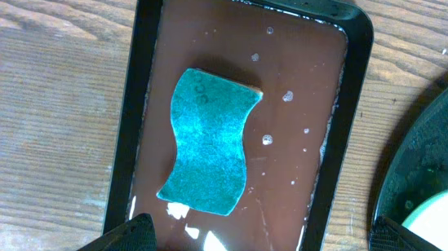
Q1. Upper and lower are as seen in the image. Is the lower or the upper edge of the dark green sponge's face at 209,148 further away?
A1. Lower.

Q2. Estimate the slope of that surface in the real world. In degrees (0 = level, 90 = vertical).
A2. 6°.

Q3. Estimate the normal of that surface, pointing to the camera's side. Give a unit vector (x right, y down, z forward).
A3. x=0.04, y=0.13, z=-0.99

